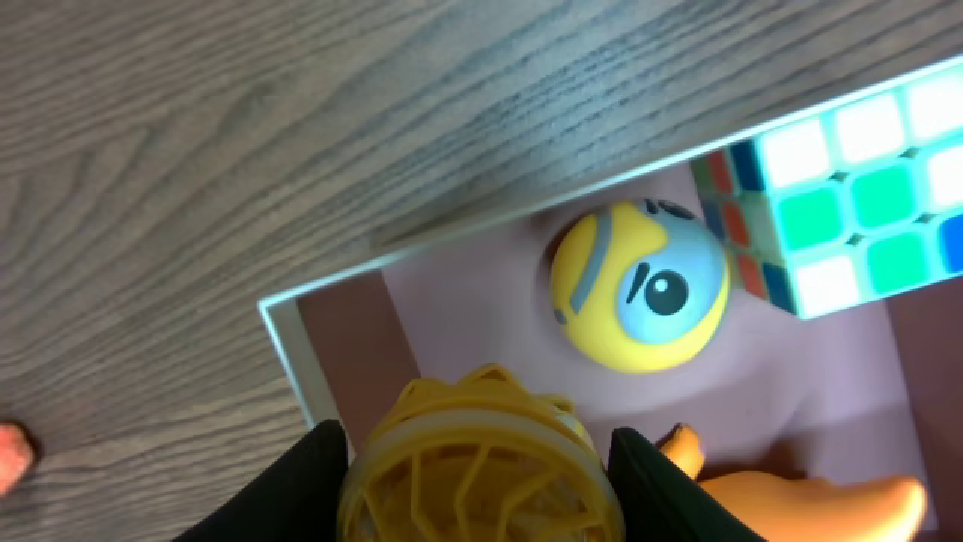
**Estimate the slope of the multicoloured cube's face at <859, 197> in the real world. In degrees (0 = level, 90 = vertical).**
2 degrees.

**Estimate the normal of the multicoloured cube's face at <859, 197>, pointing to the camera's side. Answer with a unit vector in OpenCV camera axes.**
(-0.09, 0.19, -0.98)

